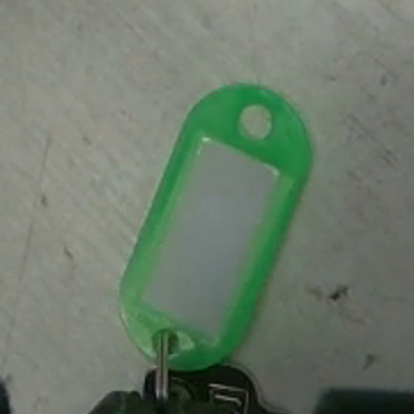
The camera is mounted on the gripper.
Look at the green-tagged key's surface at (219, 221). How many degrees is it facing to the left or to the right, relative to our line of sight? Left by 11°
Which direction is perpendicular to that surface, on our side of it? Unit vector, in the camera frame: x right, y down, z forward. (-0.20, 0.11, -0.97)
